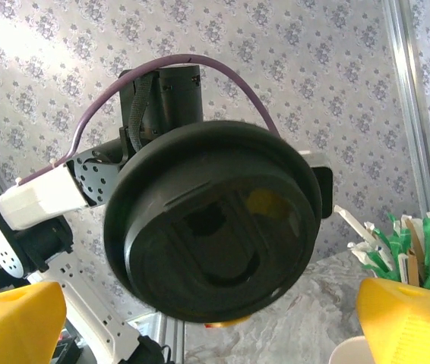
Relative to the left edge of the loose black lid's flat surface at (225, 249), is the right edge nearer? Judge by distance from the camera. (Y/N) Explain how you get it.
Normal (right, down, forward): [0.23, 0.44, -0.87]
Result: N
